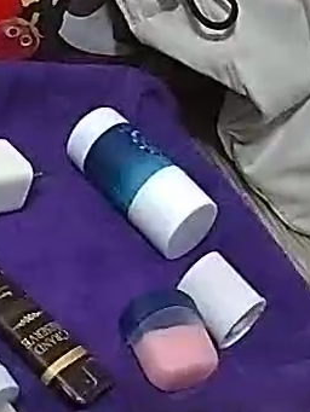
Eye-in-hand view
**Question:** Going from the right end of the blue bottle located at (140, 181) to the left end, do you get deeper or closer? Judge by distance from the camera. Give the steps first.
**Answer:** Ends: left (77, 122); right (200, 243)
Axis, right to left (right, down, forward): [-0.66, -0.64, 0.39]
Result: deeper

